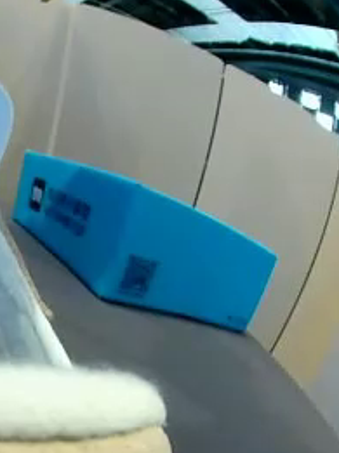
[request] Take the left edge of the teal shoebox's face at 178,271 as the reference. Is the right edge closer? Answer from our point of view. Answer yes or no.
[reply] No.
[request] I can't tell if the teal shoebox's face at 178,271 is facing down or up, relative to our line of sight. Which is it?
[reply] Down.
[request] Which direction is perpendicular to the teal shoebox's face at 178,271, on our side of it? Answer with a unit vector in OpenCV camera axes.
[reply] x=0.60, y=0.29, z=-0.74
